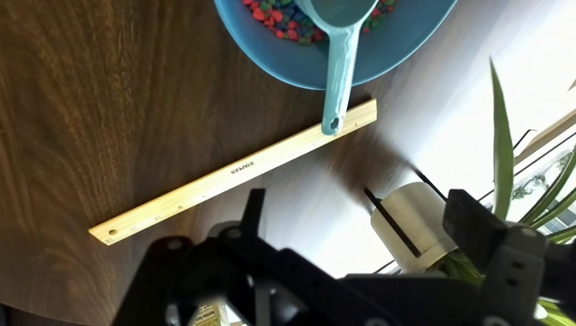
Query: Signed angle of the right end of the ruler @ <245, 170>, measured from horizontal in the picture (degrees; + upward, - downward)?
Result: 25
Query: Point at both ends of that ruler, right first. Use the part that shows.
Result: <379, 107> and <93, 241>
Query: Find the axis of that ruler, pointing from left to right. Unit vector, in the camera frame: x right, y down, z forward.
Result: x=0.90, y=-0.43, z=0.09
